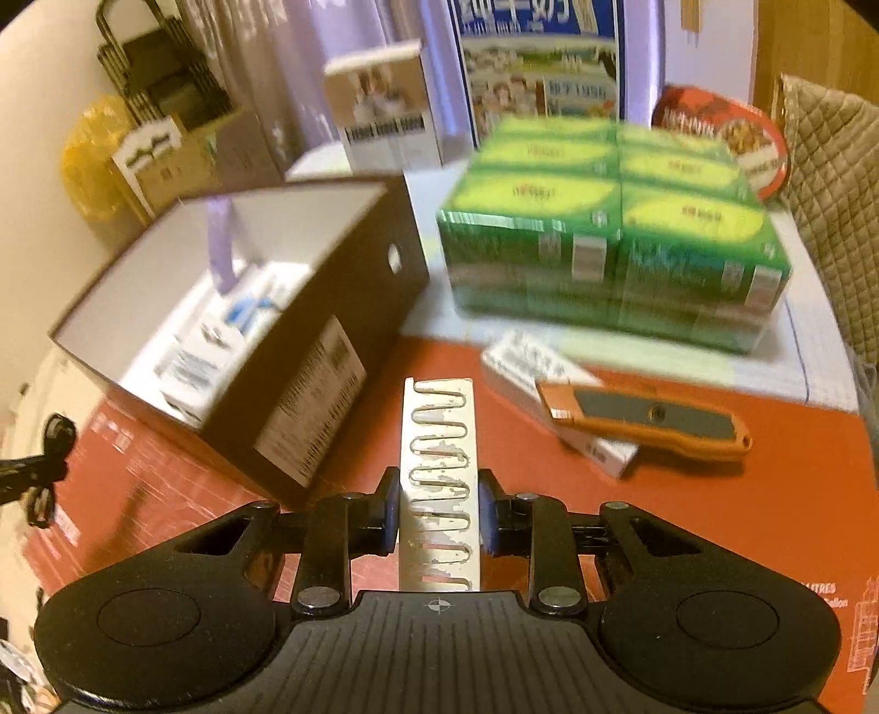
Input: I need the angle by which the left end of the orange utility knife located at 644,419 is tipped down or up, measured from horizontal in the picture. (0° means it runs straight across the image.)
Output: 12° up
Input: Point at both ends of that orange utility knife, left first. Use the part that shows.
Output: 534,396 and 752,441
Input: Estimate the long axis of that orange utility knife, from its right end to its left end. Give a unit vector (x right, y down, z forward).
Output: x=-0.94, y=-0.18, z=0.30
